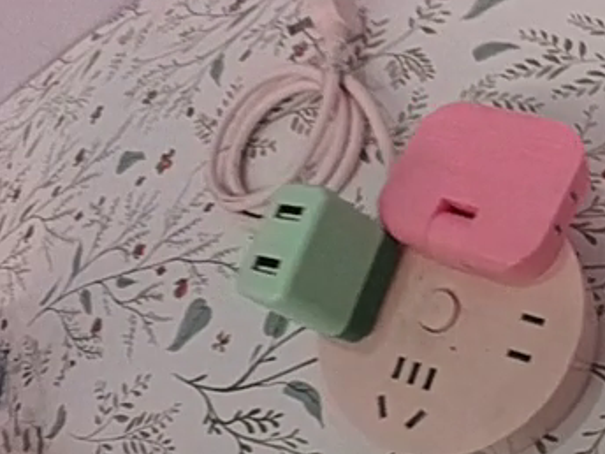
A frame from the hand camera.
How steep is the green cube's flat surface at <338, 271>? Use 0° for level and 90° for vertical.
83°.

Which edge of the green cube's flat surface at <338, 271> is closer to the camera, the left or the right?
The left edge.

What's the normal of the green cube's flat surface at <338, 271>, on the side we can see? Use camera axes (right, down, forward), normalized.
[0.66, 0.10, -0.75]

